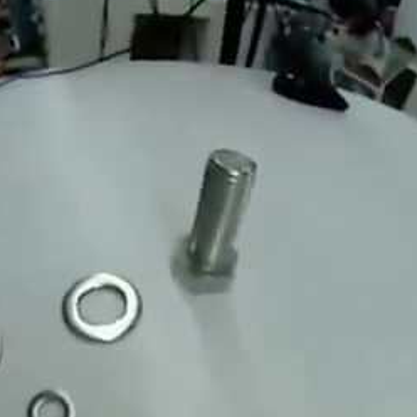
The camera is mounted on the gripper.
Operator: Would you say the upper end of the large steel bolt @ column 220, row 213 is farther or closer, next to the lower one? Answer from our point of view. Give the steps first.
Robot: Ends: upper column 232, row 150; lower column 207, row 277
Axis, lower to upper (right, down, forward): [0.14, -0.79, -0.60]
Result: Closer.
